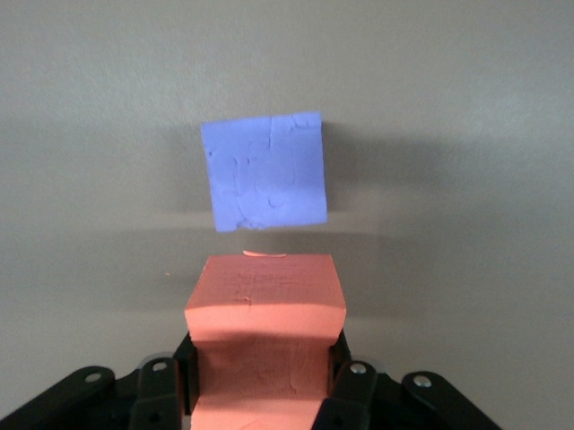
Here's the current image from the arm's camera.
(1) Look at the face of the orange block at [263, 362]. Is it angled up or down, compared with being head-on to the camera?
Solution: Down.
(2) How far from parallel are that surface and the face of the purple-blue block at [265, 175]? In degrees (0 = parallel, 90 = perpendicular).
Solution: 3°.
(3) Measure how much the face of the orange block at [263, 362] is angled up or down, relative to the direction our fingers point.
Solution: 6° down.
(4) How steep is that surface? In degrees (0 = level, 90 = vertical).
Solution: 3°.
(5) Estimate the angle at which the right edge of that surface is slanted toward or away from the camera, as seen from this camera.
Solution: 0°.
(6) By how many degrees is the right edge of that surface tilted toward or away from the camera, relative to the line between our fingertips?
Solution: 3° away from the camera.
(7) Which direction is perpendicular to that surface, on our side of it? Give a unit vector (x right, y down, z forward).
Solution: (0.05, 0.18, -0.98)
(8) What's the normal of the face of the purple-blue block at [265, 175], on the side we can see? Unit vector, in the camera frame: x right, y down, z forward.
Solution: (0.05, 0.23, -0.97)
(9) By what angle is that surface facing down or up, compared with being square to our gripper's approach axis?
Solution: 9° down.
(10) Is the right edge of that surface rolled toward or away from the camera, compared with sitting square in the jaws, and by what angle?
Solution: 3° away from the camera.
